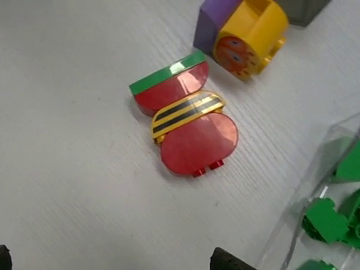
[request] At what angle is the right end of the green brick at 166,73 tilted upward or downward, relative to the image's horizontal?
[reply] Up by 26 degrees.
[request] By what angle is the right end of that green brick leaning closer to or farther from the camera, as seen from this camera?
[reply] Farther by 7 degrees.
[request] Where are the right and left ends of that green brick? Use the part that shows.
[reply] 203,54 and 130,90
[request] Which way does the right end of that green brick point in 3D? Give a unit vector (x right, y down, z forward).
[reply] [0.91, -0.41, 0.09]
